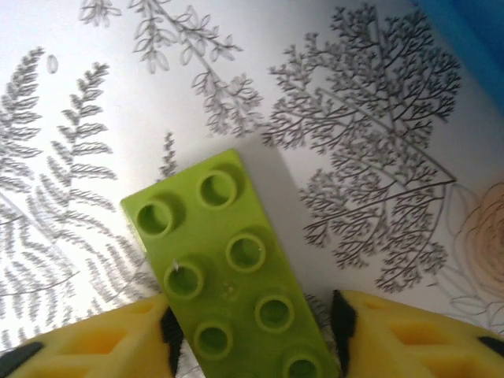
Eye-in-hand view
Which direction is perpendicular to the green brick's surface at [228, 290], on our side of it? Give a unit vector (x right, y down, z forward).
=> [0.00, 0.08, -1.00]
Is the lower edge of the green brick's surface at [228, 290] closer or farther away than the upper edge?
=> Farther away.
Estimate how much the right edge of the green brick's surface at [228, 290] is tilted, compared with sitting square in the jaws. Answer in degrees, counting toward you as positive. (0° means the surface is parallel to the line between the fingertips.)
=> 0
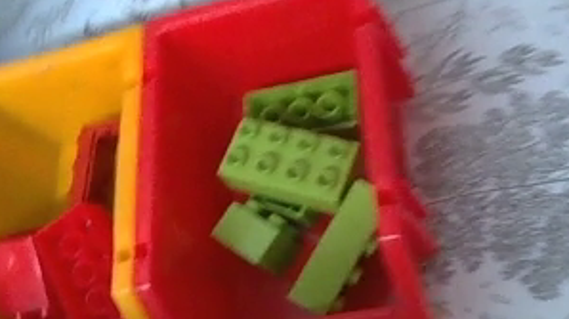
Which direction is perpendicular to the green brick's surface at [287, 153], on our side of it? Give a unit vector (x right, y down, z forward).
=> [-0.31, -0.39, -0.87]
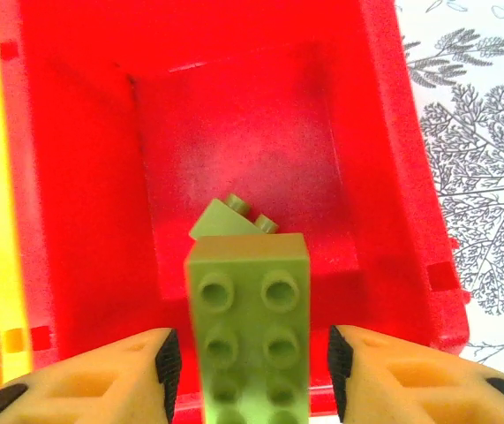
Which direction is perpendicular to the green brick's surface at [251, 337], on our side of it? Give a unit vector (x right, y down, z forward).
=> [-0.04, 0.23, -0.97]
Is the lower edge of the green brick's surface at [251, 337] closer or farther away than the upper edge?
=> Farther away.
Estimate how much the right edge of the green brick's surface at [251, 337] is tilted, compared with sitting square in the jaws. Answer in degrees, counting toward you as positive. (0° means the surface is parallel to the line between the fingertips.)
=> 3
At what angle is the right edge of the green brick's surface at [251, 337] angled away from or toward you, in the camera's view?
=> Toward me by 3°.
